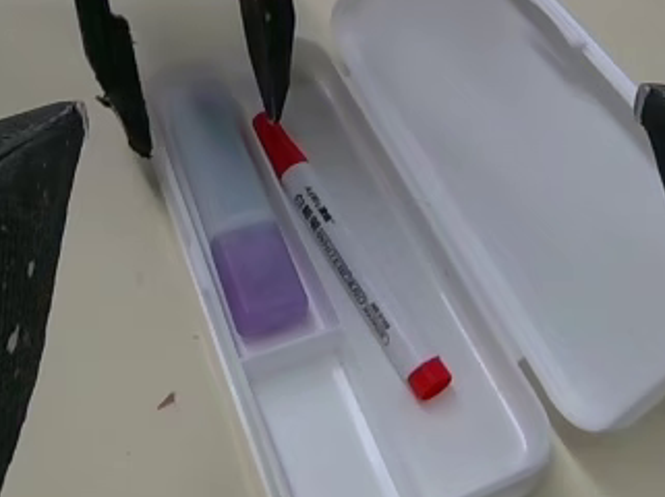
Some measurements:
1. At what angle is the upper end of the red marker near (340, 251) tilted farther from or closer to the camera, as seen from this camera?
farther from the camera by 23 deg
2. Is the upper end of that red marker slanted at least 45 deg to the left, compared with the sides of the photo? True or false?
false
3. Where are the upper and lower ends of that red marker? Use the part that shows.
(258, 114) and (429, 400)
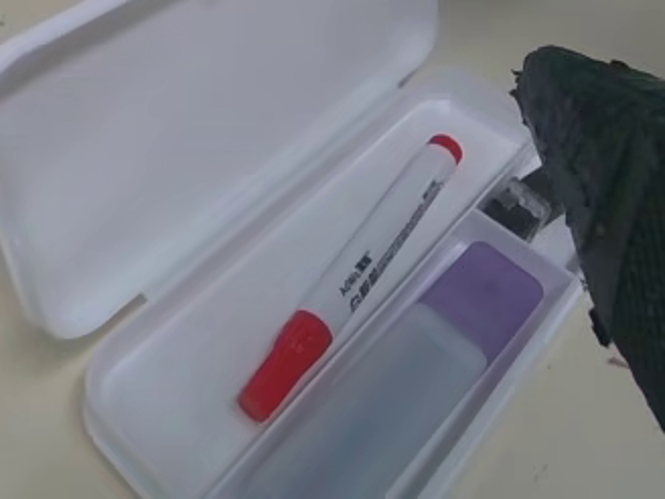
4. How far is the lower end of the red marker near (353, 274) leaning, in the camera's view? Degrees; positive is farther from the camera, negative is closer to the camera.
-39
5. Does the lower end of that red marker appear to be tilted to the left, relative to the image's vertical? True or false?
true
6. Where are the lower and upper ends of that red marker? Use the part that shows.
(248, 415) and (453, 139)
